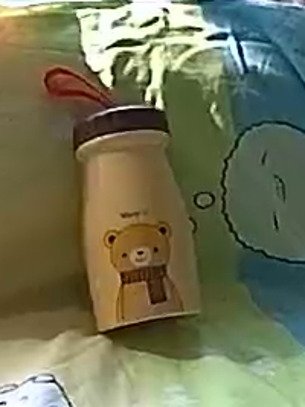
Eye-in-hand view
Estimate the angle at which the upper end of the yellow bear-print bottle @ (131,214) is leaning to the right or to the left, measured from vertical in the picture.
Left by 9 deg
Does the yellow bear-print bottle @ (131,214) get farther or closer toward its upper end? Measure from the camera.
Farther
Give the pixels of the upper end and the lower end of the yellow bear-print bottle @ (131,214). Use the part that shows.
(114,106) and (149,322)
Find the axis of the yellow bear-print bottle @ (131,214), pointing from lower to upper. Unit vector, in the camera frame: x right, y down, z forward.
x=-0.17, y=-0.94, z=0.31
